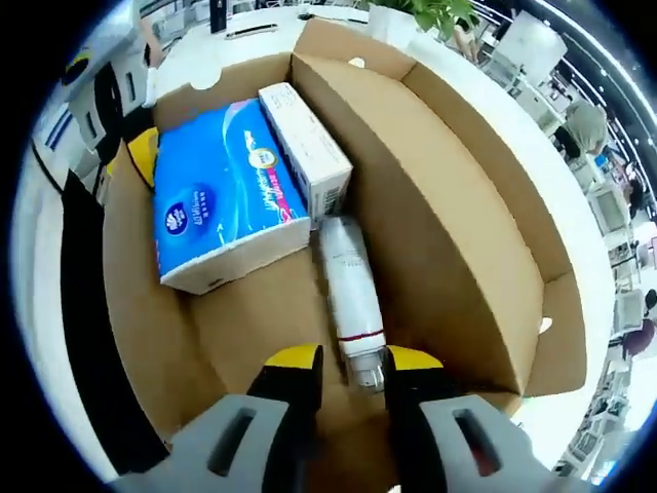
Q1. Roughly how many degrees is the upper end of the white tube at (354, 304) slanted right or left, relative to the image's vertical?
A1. Left by 12°

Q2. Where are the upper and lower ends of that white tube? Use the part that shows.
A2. (336, 216) and (372, 392)

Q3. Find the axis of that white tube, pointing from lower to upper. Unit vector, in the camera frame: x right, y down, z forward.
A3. [-0.18, -0.94, 0.28]

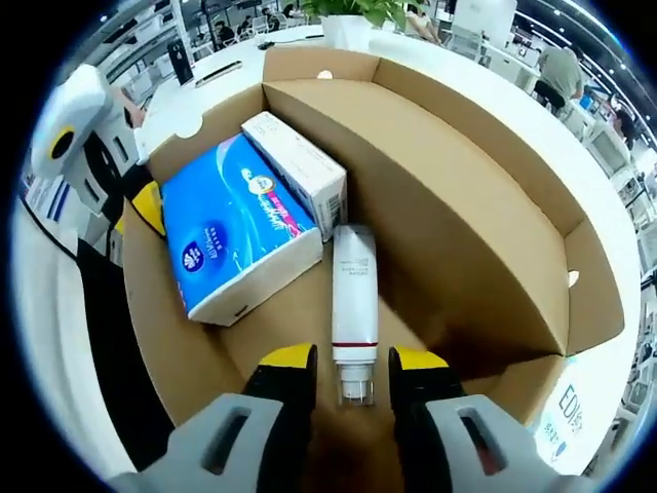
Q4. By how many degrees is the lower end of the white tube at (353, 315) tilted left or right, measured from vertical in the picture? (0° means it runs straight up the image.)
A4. Right by 1°

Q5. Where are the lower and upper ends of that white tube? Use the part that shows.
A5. (355, 405) and (351, 224)

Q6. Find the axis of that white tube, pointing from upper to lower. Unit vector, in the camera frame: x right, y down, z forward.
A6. [-0.01, 0.94, -0.34]

